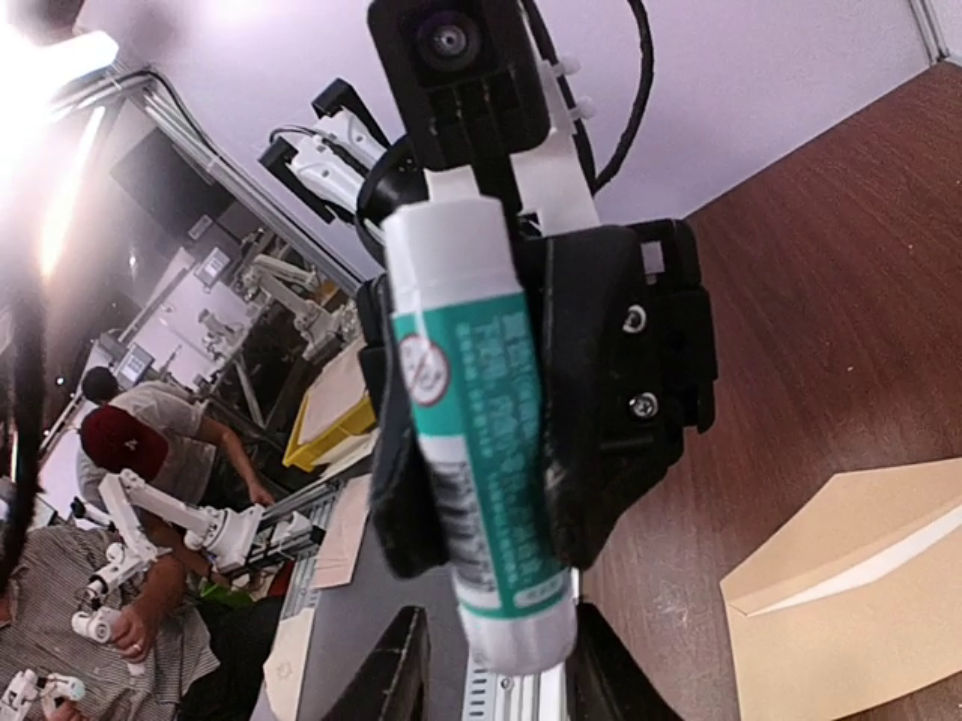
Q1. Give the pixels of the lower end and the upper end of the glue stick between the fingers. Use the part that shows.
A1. (526, 675) and (442, 199)

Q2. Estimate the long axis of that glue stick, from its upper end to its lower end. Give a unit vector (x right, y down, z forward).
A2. [0.16, 0.98, 0.12]

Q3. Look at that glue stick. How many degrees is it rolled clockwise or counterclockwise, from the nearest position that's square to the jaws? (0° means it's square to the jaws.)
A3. 9 deg CCW

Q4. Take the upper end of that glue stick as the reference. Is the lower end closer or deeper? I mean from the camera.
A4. deeper

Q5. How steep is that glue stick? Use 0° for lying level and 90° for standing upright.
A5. 49 deg

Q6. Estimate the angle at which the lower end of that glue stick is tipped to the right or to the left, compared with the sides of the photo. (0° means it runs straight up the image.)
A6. 10 deg right

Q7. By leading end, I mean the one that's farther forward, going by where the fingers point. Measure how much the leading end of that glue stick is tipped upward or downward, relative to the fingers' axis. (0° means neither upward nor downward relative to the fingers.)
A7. 73 deg up

